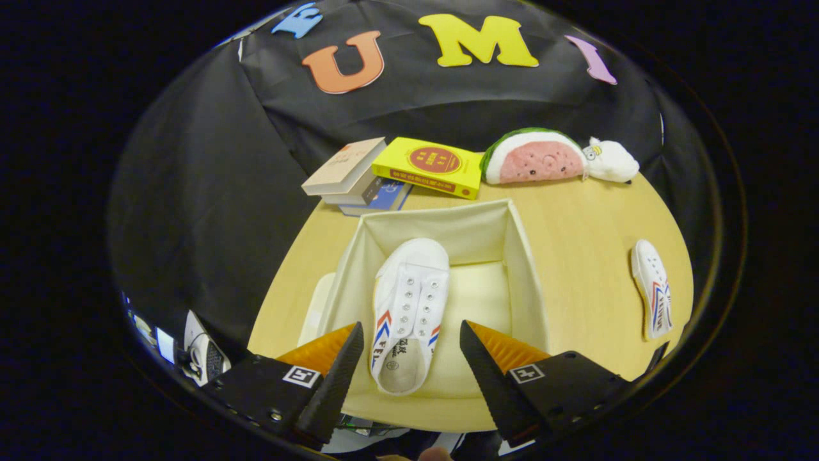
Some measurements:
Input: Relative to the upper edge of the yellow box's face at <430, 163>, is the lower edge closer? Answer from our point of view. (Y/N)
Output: Y
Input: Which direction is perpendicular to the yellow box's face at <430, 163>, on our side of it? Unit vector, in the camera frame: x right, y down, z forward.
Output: x=0.00, y=-0.51, z=-0.86
